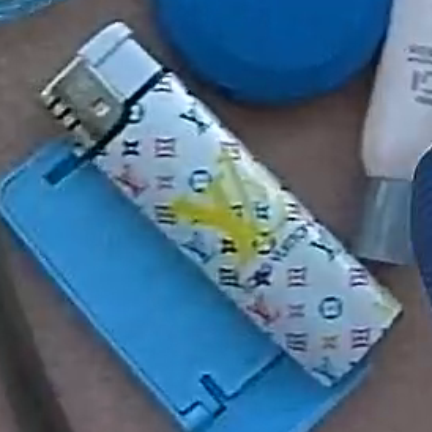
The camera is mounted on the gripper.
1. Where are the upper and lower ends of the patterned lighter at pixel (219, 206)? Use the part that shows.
(72, 55) and (368, 354)
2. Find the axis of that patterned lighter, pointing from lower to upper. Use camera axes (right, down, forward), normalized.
x=-0.69, y=-0.71, z=-0.09
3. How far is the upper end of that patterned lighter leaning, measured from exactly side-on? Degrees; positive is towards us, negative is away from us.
5
